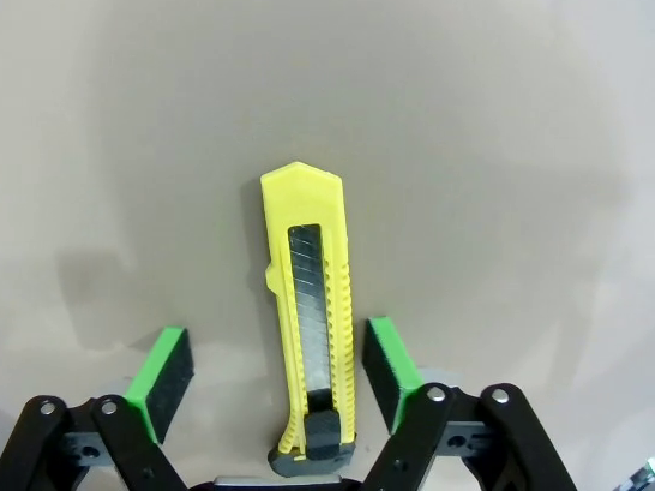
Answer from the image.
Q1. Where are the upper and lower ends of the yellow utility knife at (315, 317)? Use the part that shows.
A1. (301, 162) and (327, 473)

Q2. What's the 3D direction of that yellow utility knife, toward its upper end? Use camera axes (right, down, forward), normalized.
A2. (-0.06, -0.88, -0.46)

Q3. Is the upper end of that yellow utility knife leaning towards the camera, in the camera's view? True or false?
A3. True

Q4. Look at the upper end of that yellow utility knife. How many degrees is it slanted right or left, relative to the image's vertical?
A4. Left by 5 degrees

